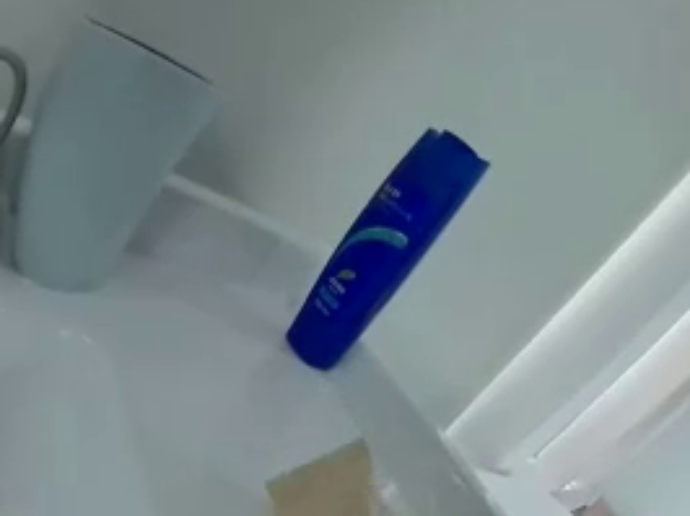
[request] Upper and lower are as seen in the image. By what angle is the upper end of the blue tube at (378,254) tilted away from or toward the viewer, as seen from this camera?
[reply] 5 degrees toward.
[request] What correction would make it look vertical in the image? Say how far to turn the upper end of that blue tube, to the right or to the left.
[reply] Turn it 35 degrees left.
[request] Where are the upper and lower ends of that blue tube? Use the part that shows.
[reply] (462,141) and (304,362)
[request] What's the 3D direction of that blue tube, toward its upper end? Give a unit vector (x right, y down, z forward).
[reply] [0.55, -0.82, -0.14]
